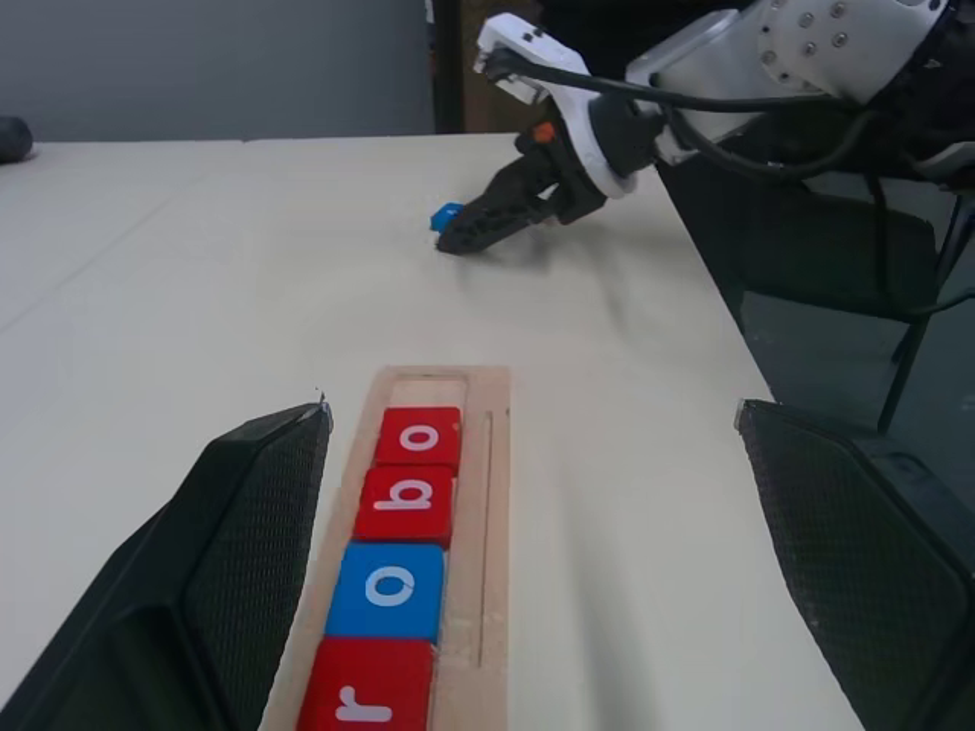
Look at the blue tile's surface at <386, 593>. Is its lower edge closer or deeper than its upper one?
Closer.

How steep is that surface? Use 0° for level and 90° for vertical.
1°.

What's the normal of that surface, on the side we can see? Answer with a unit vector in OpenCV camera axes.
x=-0.03, y=-0.81, z=-0.58

